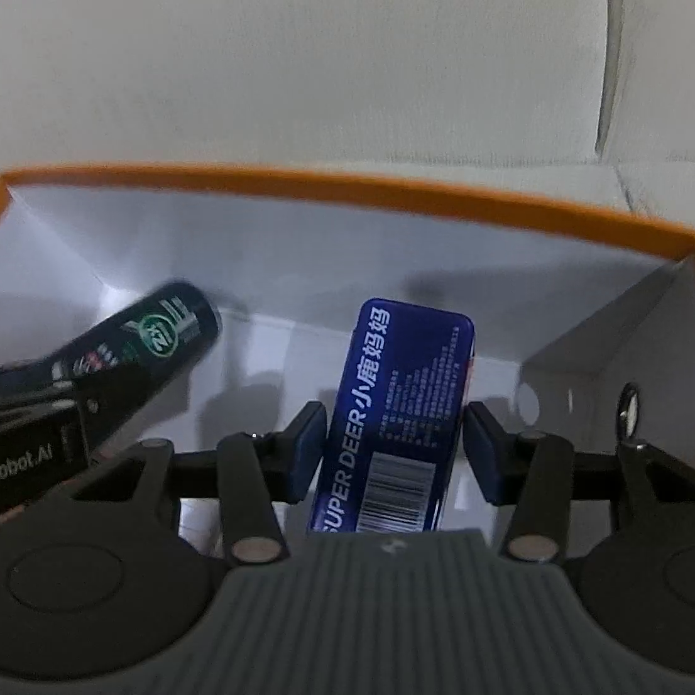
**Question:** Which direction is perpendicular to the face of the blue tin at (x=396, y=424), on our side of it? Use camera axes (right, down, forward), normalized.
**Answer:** x=-0.13, y=-0.24, z=-0.96

